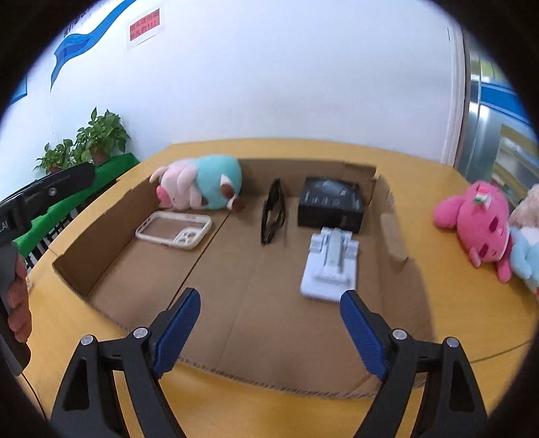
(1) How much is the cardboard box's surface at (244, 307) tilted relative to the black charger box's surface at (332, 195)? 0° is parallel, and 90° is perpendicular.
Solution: 0°
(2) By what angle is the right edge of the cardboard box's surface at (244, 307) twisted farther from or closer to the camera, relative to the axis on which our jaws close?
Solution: 4° closer
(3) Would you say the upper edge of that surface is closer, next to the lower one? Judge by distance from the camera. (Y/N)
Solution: N
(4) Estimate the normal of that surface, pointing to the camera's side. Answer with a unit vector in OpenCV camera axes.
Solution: [-0.06, -0.79, -0.60]
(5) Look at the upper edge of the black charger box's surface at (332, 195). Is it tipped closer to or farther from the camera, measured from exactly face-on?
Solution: farther
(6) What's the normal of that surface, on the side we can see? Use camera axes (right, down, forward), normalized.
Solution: [-0.06, -0.80, -0.60]
